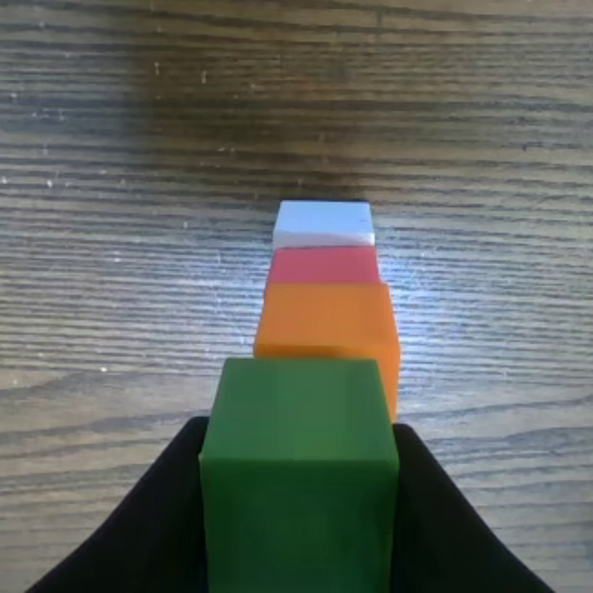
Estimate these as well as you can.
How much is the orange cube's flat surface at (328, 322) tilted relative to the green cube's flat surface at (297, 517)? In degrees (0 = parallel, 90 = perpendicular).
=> 74 deg.
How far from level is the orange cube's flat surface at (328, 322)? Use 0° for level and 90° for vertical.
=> 85 deg.
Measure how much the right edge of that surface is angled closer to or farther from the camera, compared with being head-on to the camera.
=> 0 deg.
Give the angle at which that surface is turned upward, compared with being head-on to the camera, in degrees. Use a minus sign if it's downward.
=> 57
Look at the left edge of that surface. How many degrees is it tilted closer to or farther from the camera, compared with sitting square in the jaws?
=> Farther by 2 deg.
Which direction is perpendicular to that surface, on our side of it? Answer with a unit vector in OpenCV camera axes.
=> x=-0.02, y=-0.86, z=-0.51
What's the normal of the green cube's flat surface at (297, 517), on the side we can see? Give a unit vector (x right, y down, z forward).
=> x=-0.02, y=0.26, z=-0.96
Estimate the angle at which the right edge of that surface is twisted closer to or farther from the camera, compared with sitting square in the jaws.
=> 0 deg.
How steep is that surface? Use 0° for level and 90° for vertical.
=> 10 deg.
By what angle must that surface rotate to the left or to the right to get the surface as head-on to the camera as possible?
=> Turn it right by 1 deg.
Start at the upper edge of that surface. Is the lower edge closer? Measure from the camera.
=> No.
